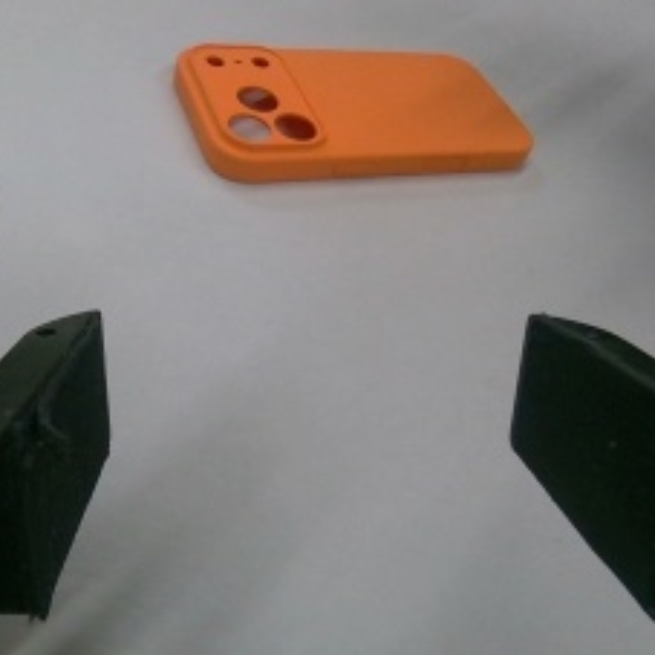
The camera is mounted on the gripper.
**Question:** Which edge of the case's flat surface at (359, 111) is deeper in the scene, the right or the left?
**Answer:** right

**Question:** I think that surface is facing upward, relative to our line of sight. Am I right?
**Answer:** yes

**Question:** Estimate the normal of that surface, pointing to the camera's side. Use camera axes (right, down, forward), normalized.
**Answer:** x=0.31, y=-0.59, z=-0.75

